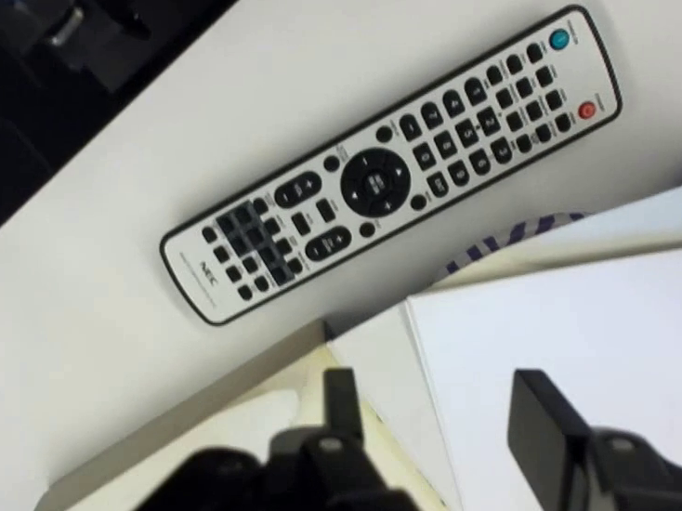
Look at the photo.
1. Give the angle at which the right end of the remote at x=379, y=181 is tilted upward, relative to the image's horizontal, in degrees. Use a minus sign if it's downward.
29
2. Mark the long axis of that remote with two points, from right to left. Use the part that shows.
x=607, y=54 and x=180, y=291
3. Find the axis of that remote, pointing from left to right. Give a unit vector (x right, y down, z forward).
(0.88, -0.47, -0.07)
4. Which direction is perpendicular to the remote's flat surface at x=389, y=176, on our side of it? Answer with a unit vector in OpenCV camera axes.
(0.03, 0.21, -0.98)
